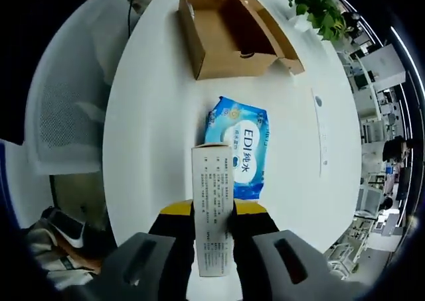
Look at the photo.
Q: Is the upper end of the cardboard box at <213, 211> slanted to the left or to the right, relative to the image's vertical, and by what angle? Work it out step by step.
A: Ends: upper <209, 144>; lower <217, 276>
Result: Left by 4 degrees
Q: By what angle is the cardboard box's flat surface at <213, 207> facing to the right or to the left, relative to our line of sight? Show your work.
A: Normal (right, down, forward): (0.09, -0.19, -0.98)
Result: Right by 5 degrees
